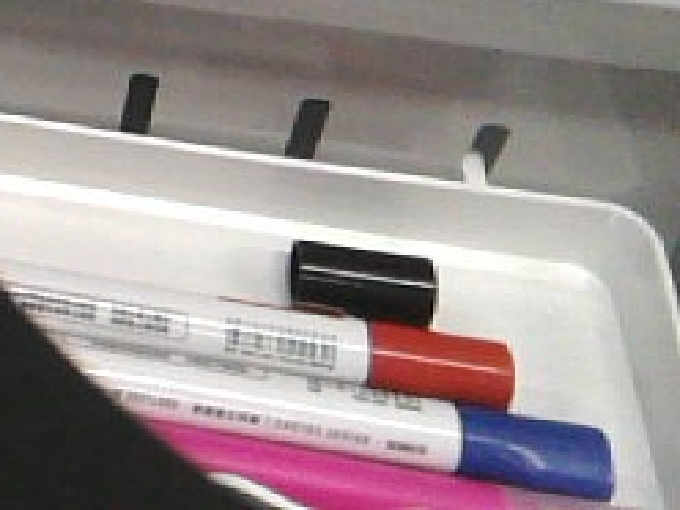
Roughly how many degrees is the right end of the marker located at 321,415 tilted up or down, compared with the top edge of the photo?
down by 10°

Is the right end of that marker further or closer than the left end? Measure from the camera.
further

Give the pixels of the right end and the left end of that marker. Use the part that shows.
612,465 and 65,368

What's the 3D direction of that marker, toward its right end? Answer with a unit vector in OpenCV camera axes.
x=0.98, y=0.10, z=0.18

